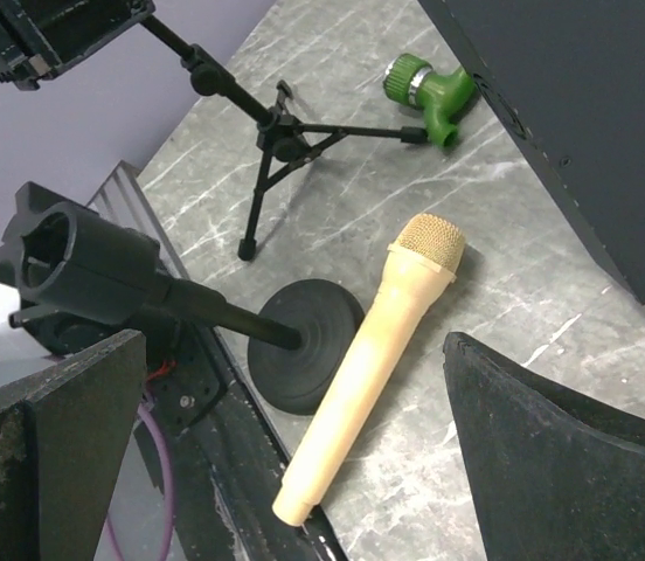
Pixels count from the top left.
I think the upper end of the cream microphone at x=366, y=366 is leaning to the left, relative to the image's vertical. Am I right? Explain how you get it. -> Ends: upper x=443, y=220; lower x=284, y=521
Result: No
